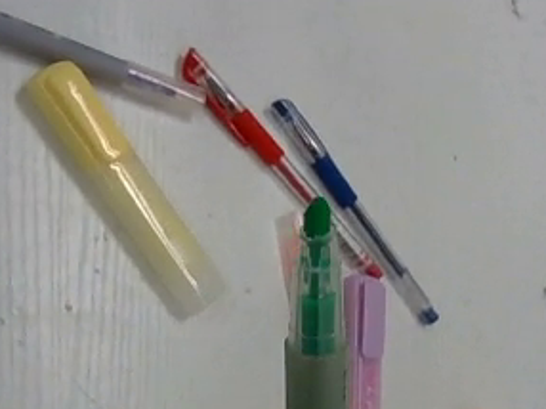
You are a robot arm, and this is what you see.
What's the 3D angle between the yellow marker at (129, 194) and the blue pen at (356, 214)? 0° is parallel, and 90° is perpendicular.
6 degrees.
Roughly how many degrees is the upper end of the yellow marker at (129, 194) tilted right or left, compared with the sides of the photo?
33 degrees left.
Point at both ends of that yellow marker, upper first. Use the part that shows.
(47, 68) and (204, 307)
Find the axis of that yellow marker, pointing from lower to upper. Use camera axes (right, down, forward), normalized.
x=-0.51, y=-0.85, z=-0.15
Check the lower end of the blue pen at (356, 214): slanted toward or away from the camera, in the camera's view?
Away.
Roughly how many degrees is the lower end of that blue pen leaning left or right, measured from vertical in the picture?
34 degrees right.
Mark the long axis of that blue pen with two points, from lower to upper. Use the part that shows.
(431, 324) and (278, 99)
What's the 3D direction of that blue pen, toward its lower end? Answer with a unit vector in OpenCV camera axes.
x=0.58, y=0.79, z=0.19
